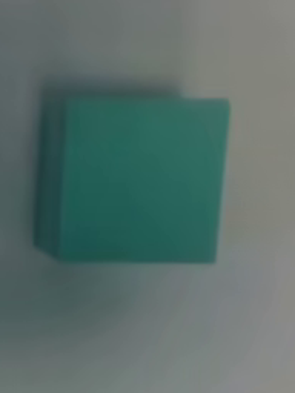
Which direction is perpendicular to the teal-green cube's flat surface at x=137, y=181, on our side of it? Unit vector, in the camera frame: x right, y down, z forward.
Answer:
x=0.21, y=-0.14, z=-0.97
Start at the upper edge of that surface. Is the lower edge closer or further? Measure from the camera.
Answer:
closer
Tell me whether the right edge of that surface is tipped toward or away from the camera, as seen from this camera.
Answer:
away
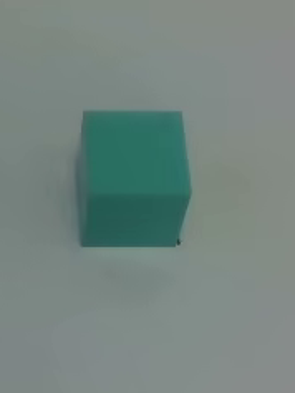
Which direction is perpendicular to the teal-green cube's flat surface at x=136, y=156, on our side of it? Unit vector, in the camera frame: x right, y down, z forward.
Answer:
x=0.09, y=-0.51, z=-0.85
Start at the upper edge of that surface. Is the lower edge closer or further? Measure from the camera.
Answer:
closer
